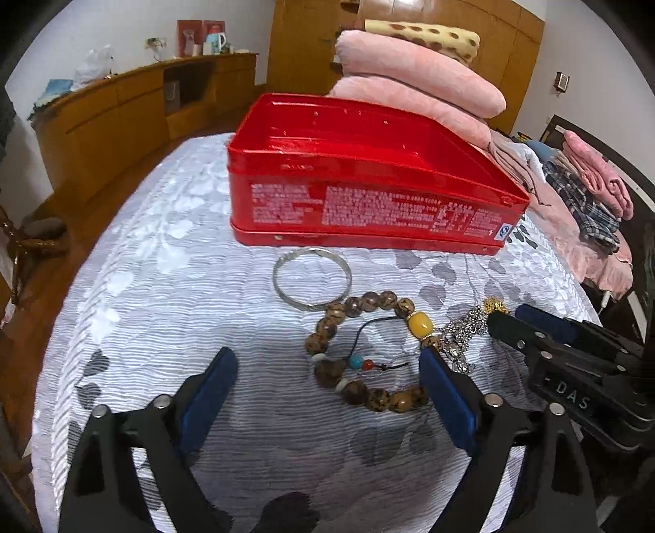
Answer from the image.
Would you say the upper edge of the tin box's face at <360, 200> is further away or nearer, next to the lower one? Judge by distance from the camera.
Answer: Nearer
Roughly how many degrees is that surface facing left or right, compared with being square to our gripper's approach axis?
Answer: Right by 8°
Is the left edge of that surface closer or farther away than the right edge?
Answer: Closer
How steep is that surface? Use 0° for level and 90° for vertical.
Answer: 89°
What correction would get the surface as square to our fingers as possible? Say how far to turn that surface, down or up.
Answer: Turn it up by 35°
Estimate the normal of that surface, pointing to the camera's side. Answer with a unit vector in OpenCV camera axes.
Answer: (0.12, 0.73, -0.67)
